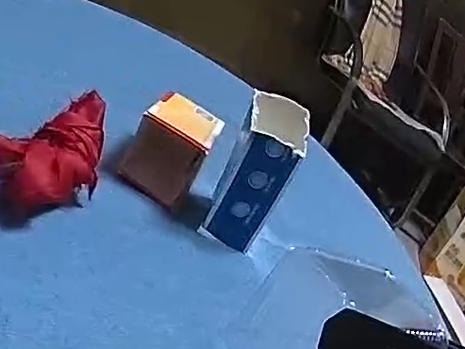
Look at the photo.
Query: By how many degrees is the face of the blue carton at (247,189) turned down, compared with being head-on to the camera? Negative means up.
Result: 35
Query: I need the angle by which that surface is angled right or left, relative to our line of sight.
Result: right by 10°
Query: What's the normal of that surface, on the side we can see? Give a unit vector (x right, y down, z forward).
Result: (0.13, 0.55, -0.83)
